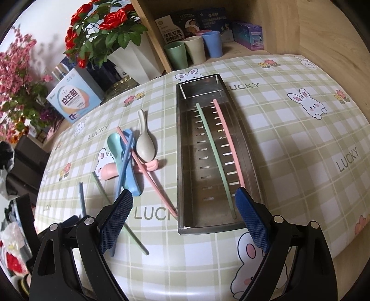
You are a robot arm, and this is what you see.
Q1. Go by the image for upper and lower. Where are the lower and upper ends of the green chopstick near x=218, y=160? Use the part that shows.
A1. x=235, y=219 and x=197, y=103

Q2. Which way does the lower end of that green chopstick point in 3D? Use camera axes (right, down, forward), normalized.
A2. (0.16, 0.80, -0.57)

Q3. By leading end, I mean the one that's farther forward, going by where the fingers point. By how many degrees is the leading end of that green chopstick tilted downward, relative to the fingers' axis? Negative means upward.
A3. -41

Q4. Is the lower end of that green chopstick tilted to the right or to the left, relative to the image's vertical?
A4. right

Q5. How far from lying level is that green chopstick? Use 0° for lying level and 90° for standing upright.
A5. 1 degree

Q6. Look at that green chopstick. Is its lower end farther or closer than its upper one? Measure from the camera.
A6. closer

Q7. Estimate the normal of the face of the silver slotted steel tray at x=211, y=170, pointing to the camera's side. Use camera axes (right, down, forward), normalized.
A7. (-0.29, -0.53, -0.79)

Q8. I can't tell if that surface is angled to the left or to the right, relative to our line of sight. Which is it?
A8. left

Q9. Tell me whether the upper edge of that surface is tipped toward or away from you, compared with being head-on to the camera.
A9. away

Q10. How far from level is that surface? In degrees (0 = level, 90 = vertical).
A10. 0 degrees

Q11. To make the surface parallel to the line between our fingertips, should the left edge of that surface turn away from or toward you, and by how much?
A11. turn it 18 degrees toward me

